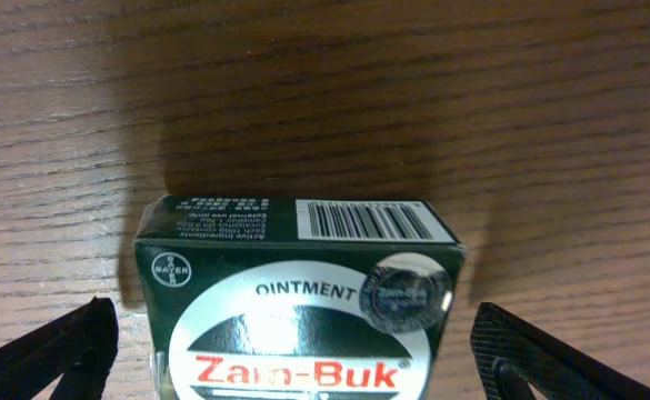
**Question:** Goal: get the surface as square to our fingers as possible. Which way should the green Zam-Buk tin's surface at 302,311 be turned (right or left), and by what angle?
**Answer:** Turn it left by 1 deg

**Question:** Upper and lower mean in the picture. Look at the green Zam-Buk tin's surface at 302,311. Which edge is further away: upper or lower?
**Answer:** The lower edge

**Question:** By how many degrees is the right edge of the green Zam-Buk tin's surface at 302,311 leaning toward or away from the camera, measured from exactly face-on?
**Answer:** Away from the camera by 2 deg

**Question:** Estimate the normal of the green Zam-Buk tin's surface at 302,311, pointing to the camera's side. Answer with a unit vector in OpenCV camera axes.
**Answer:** [0.09, 0.31, -0.95]

